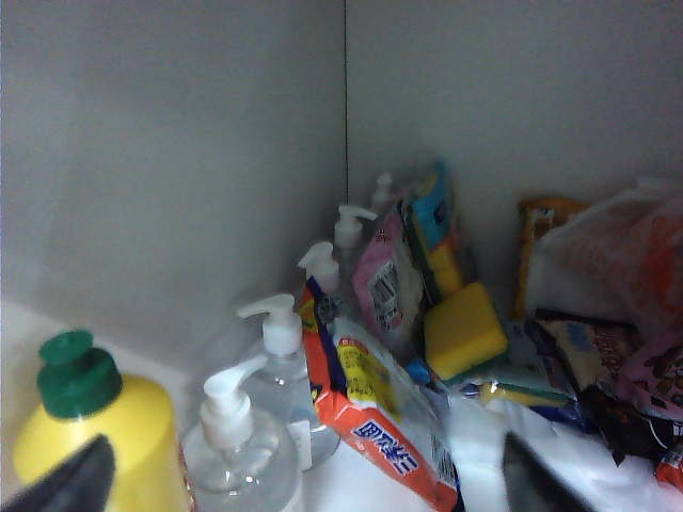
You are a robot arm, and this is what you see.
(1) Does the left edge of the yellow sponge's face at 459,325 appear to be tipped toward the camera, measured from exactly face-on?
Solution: No.
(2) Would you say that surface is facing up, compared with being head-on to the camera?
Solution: Yes.
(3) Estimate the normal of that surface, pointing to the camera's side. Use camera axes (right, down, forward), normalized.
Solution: [-0.54, -0.78, -0.31]
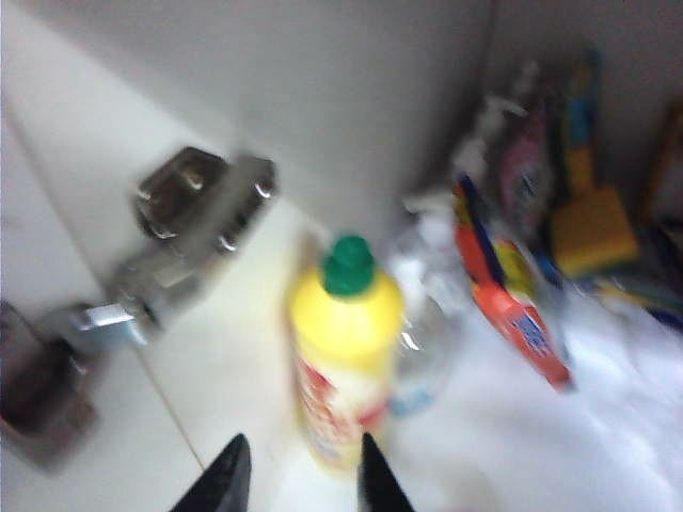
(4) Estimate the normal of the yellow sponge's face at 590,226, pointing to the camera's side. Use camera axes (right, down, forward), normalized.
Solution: [-0.53, -0.71, -0.46]
